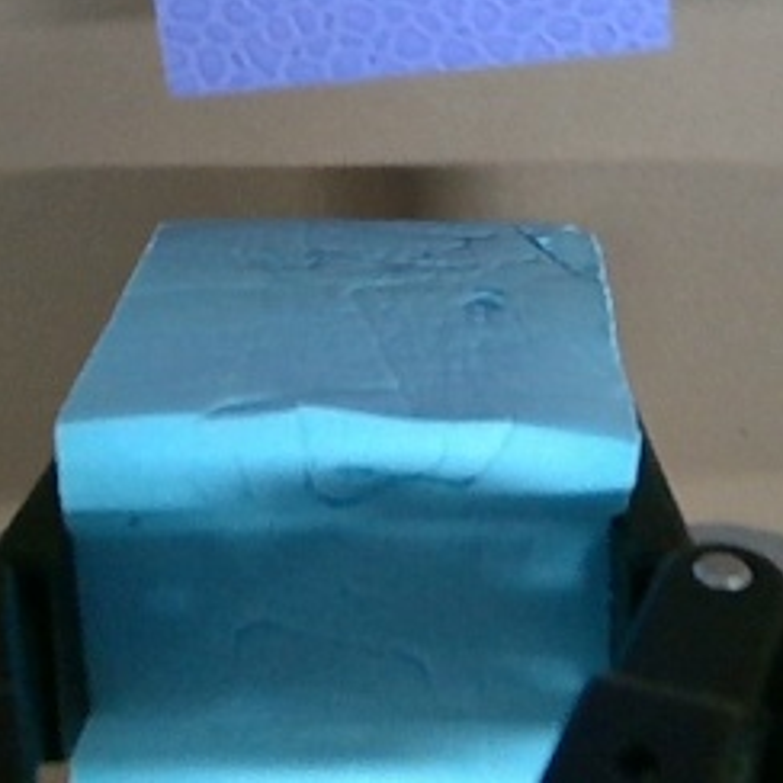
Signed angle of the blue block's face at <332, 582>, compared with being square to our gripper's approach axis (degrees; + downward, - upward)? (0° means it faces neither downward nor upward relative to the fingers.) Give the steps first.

Normal (right, down, forward): (-0.01, 0.41, -0.91)
Fingers: (0.03, -0.40, 0.92)
Result: 1

